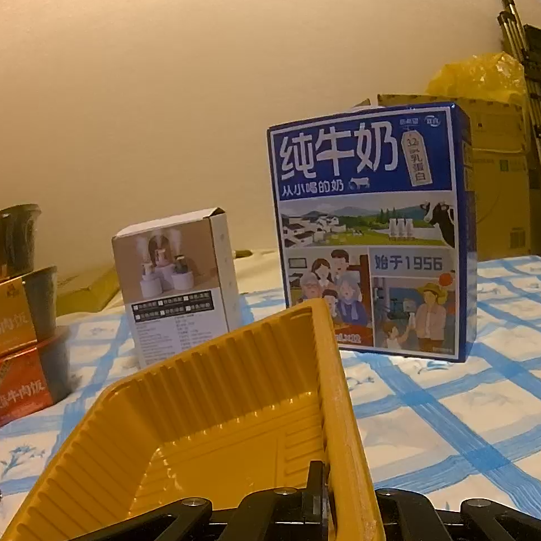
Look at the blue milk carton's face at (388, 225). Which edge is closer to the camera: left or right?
right
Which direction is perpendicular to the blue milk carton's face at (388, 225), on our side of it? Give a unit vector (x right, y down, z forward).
x=-0.57, y=0.20, z=-0.80
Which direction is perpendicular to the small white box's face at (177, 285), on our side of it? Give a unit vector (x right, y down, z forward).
x=-0.05, y=0.16, z=-0.99
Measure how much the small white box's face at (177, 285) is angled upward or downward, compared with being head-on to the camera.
down by 12 deg
